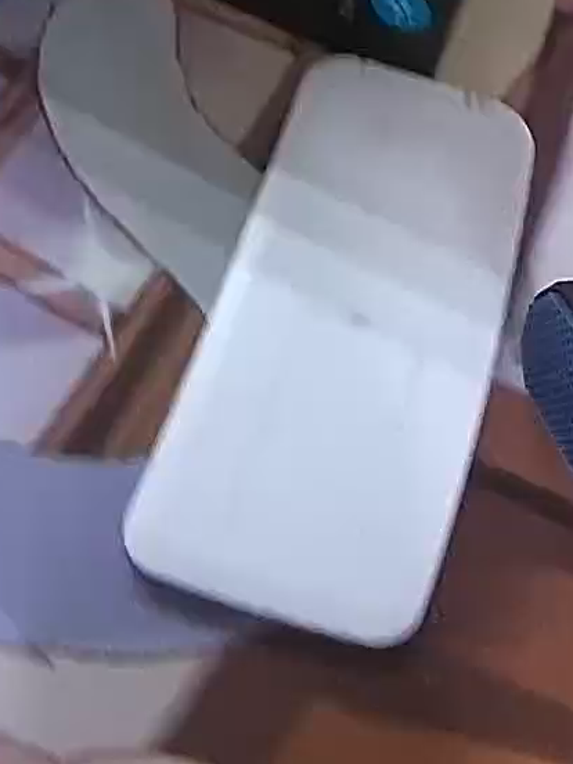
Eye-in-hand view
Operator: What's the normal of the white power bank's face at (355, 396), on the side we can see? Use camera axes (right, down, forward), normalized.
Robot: x=0.10, y=-0.28, z=-0.95
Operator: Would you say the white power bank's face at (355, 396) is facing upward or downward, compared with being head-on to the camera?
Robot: Up
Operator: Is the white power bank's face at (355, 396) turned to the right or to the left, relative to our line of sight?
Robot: Right
